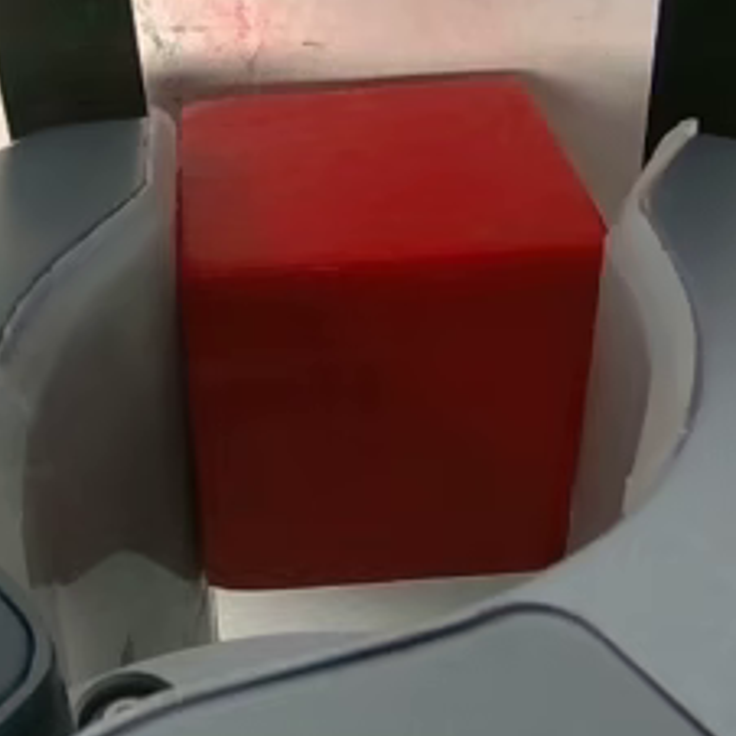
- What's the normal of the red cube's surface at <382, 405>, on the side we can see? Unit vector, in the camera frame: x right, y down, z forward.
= (0.08, 0.56, -0.83)
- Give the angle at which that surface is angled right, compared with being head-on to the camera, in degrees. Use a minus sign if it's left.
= 6
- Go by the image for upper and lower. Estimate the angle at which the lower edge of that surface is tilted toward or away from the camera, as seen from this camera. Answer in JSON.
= {"direction": "away", "degrees": 36}
